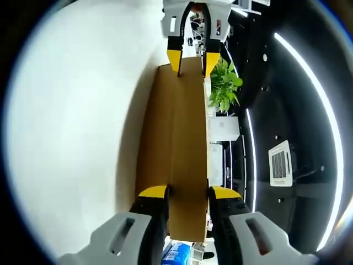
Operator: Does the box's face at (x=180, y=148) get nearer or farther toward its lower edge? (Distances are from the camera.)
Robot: Nearer.
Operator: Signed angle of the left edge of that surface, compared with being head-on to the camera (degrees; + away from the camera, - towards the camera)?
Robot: 18
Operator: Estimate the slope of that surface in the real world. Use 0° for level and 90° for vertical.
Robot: 87°.
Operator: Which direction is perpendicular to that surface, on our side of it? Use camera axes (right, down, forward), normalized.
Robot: (-0.32, -0.38, -0.87)
